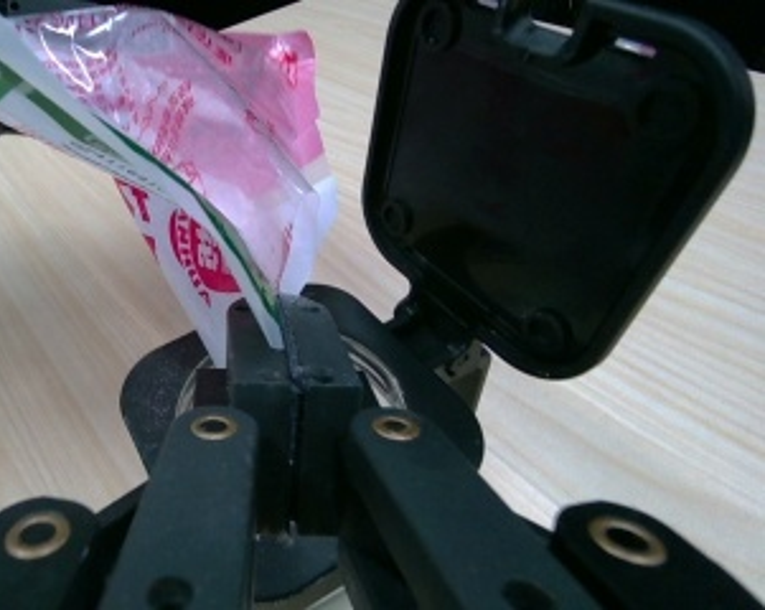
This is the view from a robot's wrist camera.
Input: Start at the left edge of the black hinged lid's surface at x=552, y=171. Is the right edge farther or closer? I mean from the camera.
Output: closer
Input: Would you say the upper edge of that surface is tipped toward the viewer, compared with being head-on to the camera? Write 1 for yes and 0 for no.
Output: 1
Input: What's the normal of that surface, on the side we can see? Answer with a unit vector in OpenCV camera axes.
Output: x=-0.78, y=0.33, z=-0.53
